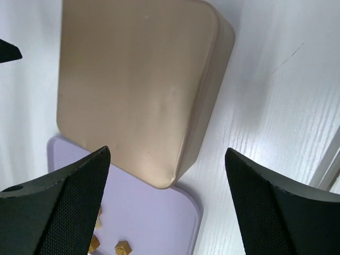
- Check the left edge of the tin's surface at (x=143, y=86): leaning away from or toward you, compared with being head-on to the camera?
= away
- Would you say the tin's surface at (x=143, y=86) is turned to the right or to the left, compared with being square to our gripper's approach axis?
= left
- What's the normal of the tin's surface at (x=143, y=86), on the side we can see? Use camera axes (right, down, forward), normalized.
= x=-0.45, y=0.22, z=-0.87
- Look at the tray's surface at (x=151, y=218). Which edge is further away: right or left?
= left
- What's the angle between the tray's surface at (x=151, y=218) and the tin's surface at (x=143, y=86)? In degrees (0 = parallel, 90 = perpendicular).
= 0°
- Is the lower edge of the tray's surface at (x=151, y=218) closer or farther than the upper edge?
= farther
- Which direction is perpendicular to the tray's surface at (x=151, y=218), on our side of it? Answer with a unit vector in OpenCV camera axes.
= x=-0.46, y=0.22, z=-0.86
